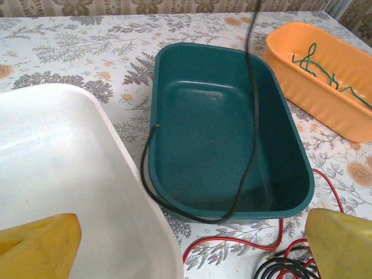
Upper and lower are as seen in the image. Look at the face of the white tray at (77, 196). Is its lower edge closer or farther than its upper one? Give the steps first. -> Normal (right, down, forward): [0.16, -0.55, -0.82]
Result: Closer.
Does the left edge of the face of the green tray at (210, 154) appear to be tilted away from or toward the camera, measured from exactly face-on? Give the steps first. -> Normal (right, down, forward): [0.16, -0.57, -0.81]
Result: Toward.
